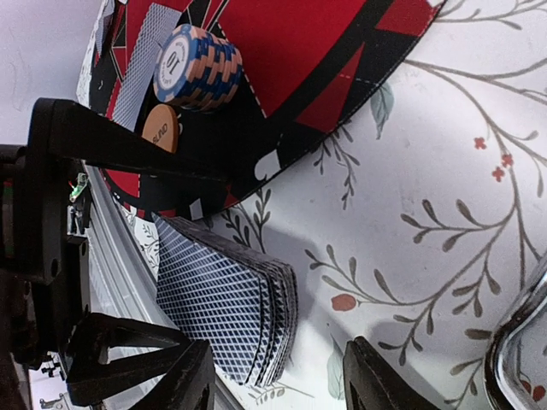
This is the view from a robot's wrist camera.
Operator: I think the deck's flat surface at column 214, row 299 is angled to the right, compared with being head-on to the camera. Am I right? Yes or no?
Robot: no
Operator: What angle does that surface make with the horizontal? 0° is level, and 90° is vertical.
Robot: 3 degrees
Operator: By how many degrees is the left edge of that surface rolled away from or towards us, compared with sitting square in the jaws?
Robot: away from us by 38 degrees
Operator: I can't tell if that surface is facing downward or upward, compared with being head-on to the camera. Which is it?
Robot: downward
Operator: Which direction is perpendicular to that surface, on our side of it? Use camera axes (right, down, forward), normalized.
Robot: (-0.62, 0.08, -0.78)
